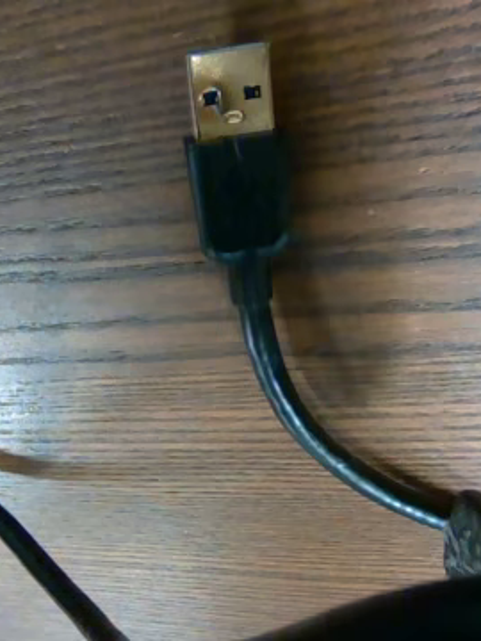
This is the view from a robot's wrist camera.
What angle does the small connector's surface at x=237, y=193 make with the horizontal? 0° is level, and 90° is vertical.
13 degrees
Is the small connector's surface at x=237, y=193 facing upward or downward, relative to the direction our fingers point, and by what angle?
0 degrees
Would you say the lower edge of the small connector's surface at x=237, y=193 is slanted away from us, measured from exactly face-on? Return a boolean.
true
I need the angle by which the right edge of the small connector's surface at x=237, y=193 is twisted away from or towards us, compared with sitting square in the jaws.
towards by 2 degrees
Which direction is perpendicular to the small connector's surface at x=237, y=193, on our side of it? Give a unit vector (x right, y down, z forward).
[0.01, 0.42, -0.91]
